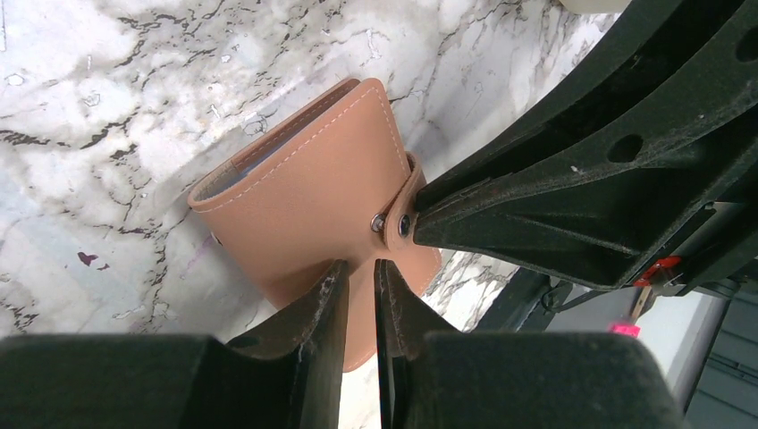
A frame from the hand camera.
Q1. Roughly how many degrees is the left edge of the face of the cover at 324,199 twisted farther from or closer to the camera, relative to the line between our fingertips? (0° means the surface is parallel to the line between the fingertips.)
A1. closer to the camera by 40°

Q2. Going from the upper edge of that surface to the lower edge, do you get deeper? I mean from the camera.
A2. yes

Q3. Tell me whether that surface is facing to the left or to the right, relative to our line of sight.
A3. to the right

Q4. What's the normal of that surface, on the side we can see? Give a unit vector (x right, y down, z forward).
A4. [0.64, 0.30, -0.71]

